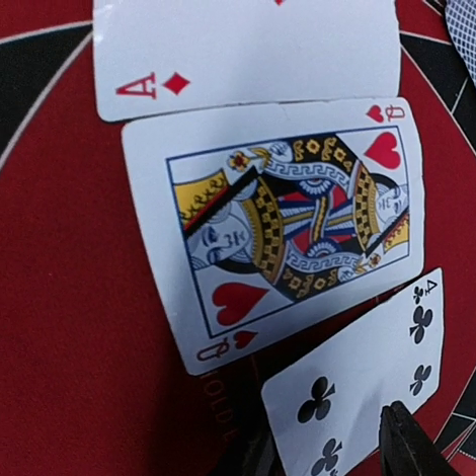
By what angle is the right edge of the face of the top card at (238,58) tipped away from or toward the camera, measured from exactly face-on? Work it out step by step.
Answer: Normal (right, down, forward): [0.33, 0.18, -0.93]
Result: 20° away
